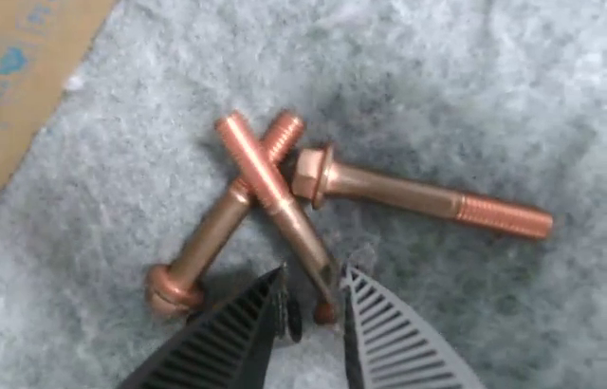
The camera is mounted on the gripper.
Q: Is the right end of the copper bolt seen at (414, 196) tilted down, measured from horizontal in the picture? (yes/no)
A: yes
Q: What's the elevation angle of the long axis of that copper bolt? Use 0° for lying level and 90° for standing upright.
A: 5°
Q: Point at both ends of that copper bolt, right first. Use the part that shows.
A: (551, 228) and (295, 169)
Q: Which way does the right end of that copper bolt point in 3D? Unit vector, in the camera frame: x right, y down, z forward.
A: (0.97, 0.22, -0.01)
